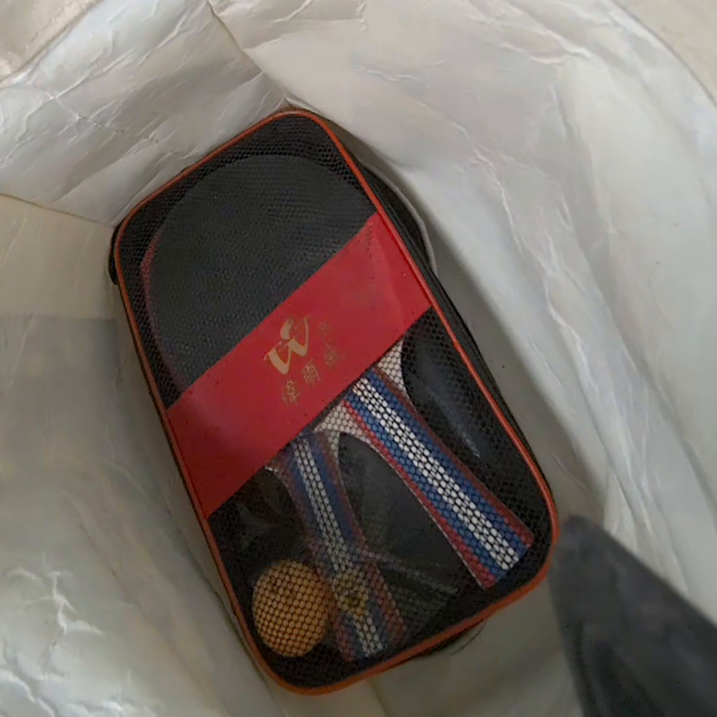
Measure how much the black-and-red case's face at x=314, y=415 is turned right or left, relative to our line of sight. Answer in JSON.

{"direction": "left", "degrees": 11}

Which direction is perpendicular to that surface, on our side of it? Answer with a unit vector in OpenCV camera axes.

x=-0.12, y=-0.11, z=-0.99

